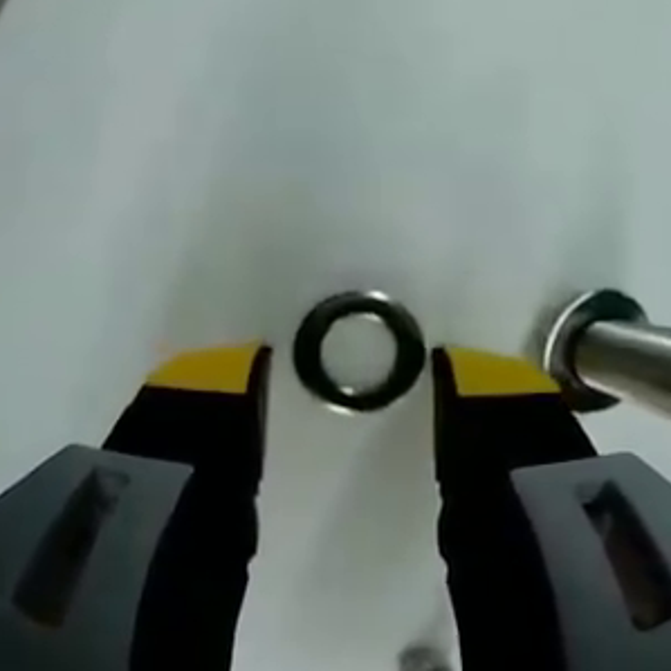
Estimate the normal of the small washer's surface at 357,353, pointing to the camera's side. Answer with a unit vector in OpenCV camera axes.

(-0.02, 0.15, -0.99)

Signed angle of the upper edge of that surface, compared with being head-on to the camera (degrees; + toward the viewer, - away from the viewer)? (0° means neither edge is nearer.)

11

